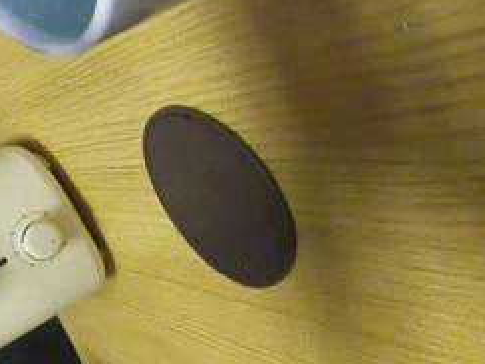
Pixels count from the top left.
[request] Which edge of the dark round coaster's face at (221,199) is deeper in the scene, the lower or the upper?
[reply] lower
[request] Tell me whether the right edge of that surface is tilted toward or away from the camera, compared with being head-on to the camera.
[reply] toward
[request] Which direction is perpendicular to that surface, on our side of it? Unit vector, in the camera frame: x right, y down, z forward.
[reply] x=-0.68, y=0.49, z=-0.55
